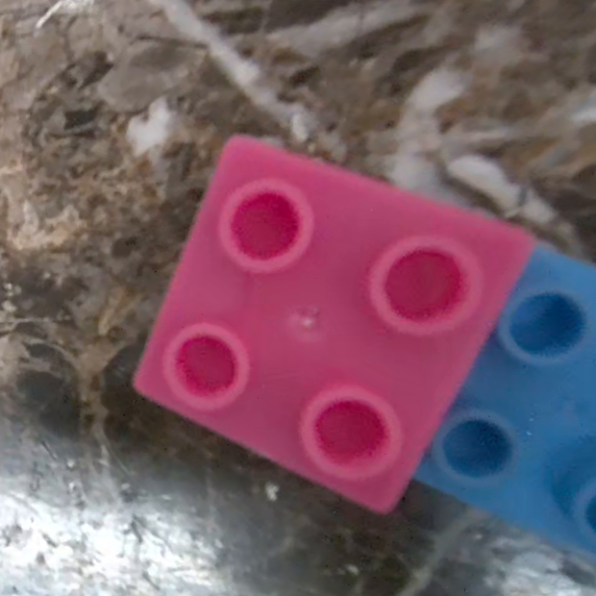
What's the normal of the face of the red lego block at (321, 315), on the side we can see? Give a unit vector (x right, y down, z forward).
(-0.03, 0.11, -0.99)
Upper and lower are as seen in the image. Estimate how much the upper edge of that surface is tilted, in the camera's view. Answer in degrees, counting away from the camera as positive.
-8
